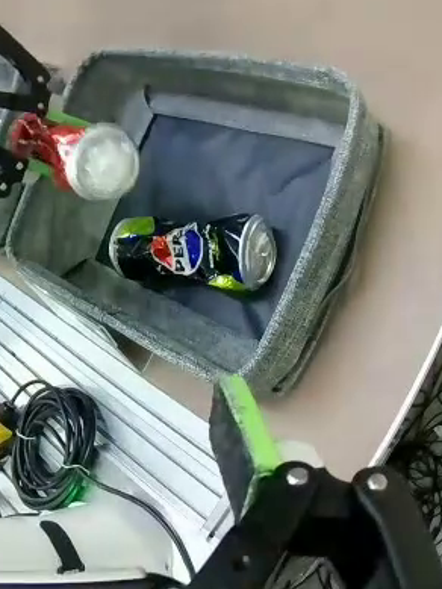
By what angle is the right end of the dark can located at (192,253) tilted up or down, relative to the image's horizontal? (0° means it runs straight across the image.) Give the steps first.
Ends: right (276,257); left (109,249)
Result: 3° down
